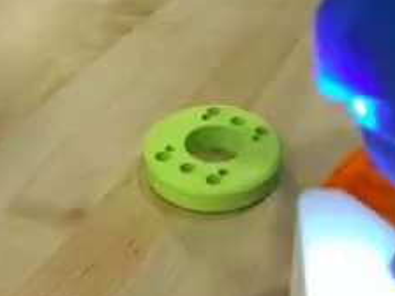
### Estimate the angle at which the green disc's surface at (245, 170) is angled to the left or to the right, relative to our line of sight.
To the right by 3 deg

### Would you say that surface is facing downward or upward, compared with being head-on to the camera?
Upward

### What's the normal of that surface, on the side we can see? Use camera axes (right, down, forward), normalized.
[-0.01, -0.76, -0.65]

